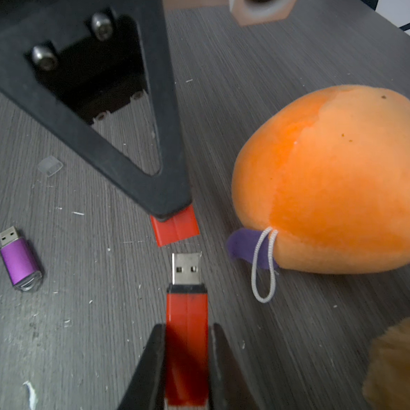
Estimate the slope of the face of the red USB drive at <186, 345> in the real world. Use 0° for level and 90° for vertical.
19°
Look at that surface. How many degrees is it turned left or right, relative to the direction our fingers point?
0°
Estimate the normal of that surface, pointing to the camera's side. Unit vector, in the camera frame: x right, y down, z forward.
[0.05, -0.24, -0.97]
